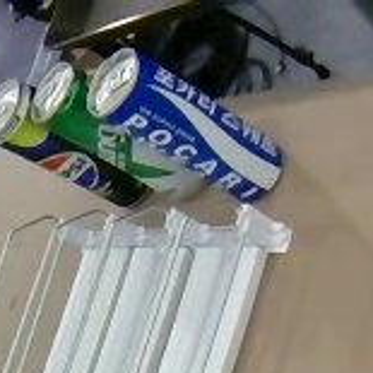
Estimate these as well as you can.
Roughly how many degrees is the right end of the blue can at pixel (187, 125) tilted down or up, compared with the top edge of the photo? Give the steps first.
Ends: right (276, 180); left (94, 74)
Result: down by 30 degrees
